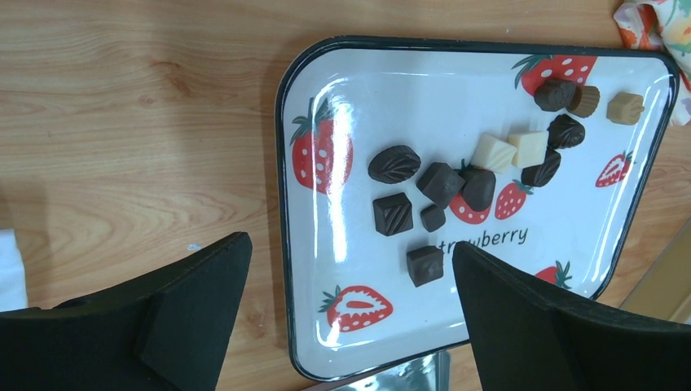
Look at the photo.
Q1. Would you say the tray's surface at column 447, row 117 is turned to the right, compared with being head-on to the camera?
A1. yes

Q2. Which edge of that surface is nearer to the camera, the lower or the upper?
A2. the upper edge

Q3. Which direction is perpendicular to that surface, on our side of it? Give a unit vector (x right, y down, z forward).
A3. [0.32, 0.36, -0.87]

